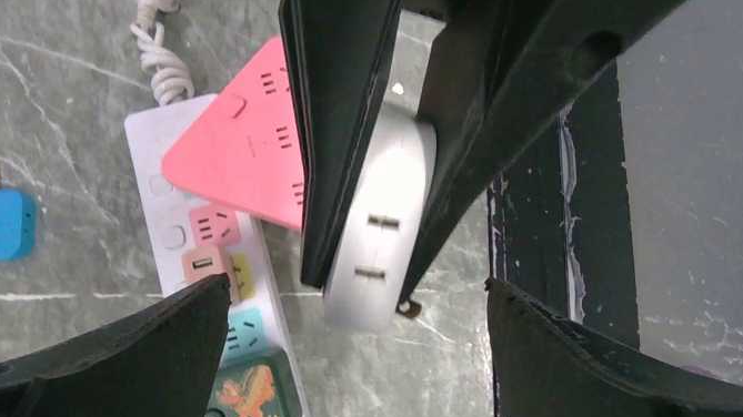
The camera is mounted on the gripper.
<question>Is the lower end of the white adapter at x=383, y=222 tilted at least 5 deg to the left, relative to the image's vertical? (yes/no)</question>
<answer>yes</answer>
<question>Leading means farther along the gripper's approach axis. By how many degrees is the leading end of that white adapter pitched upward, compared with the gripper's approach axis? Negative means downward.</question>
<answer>54</answer>
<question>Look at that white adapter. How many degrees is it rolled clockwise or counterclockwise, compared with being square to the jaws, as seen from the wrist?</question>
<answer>19 deg clockwise</answer>
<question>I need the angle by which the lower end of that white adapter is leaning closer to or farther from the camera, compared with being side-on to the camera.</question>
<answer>14 deg farther from the camera</answer>
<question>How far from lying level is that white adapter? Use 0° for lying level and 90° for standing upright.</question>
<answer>21 deg</answer>
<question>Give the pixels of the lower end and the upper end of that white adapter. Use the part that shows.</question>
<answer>x=350, y=331 and x=418, y=112</answer>
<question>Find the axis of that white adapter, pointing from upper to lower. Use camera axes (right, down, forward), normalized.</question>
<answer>(-0.28, 0.94, 0.21)</answer>
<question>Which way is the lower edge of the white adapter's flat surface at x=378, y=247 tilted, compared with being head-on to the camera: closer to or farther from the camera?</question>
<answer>farther from the camera</answer>
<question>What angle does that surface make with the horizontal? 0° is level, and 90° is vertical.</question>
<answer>27 deg</answer>
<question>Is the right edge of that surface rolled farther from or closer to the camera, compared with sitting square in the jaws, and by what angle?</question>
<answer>7 deg farther from the camera</answer>
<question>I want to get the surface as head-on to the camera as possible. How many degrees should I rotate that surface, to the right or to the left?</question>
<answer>turn it 7 deg to the left</answer>
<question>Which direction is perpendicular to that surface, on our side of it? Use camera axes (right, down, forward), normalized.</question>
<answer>(0.10, 0.29, -0.95)</answer>
